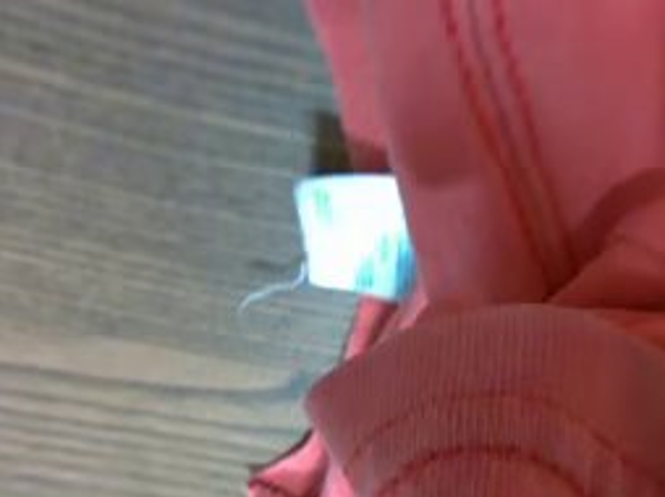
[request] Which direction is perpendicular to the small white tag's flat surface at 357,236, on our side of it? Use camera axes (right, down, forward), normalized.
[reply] (-0.36, 0.55, -0.75)
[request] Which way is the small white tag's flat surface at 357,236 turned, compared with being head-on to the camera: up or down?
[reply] down
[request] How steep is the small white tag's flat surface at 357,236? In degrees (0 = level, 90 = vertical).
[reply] 6 degrees
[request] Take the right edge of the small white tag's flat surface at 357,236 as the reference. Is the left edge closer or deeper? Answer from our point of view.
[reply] deeper
